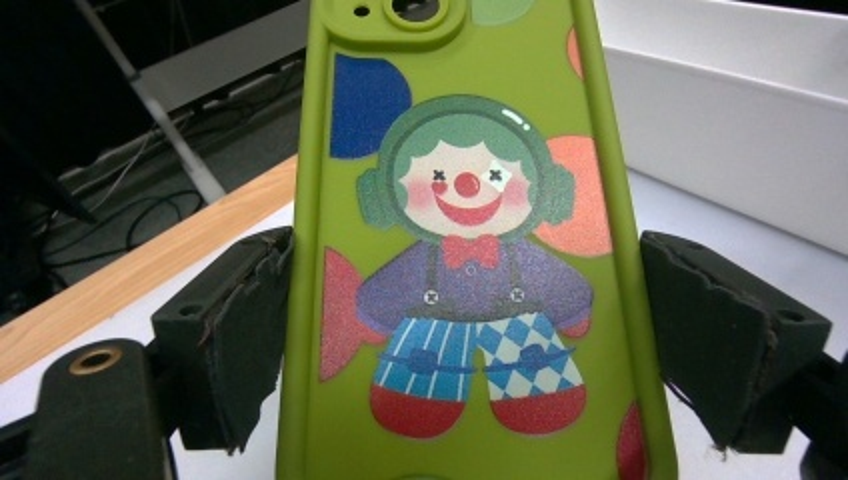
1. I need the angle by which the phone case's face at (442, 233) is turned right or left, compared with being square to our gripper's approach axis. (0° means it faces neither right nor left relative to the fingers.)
Right by 1°.
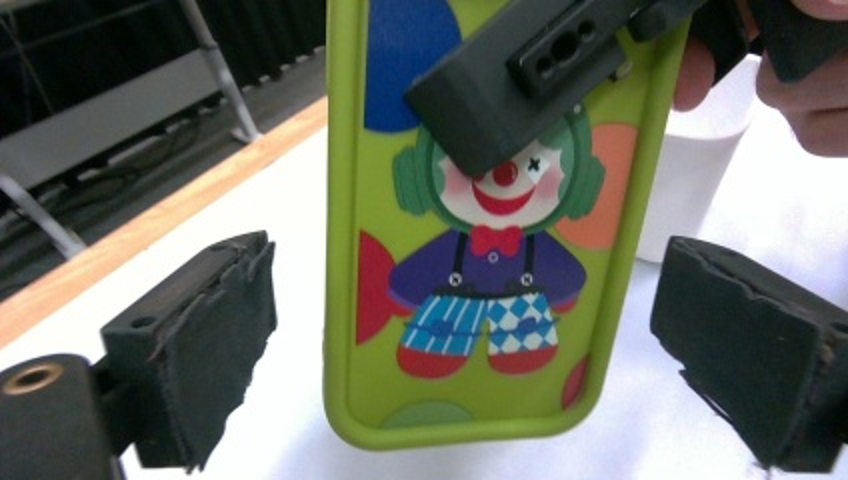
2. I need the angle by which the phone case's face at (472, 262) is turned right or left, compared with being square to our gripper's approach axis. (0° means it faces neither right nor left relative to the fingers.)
Right by 11°.
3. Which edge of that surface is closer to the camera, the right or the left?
Left.
